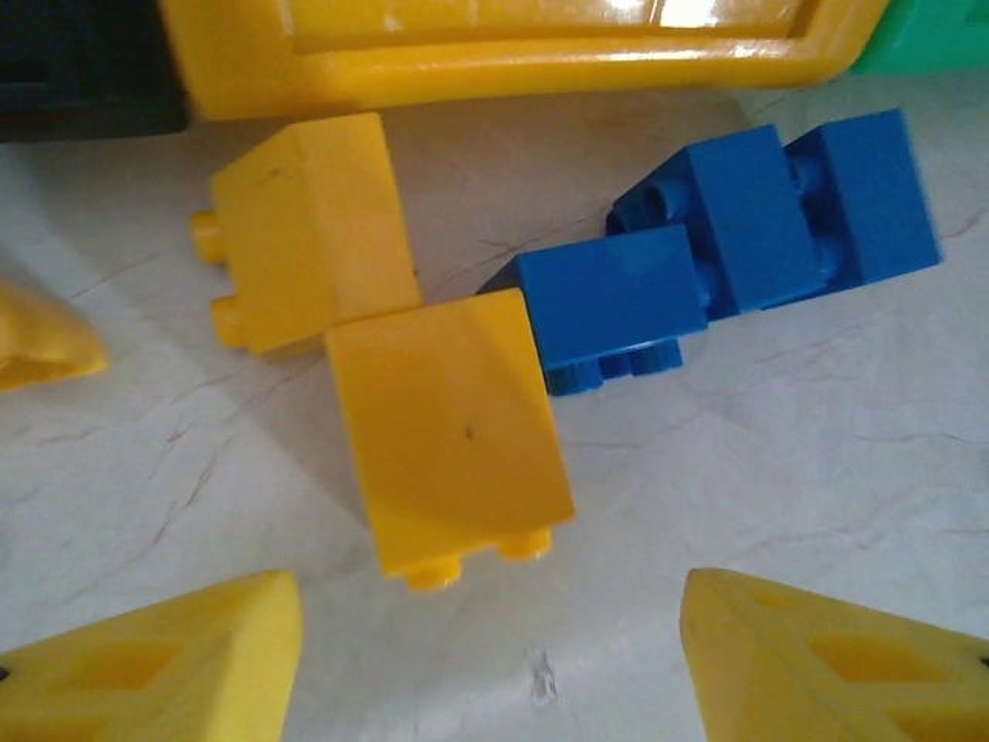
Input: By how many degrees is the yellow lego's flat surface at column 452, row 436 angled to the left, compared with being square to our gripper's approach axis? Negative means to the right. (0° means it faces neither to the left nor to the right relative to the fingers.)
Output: -15
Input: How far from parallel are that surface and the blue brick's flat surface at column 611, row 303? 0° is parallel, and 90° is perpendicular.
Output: 1 degree
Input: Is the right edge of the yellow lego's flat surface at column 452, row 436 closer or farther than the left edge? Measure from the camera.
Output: Farther
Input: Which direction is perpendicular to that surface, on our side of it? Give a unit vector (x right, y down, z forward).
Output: (0.24, -0.06, -0.97)
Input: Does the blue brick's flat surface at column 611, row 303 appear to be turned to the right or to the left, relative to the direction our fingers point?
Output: To the right
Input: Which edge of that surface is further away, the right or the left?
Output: The right edge
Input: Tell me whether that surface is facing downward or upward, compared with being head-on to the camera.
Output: Upward
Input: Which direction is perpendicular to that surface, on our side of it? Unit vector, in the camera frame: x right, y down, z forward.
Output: (0.23, -0.08, -0.97)
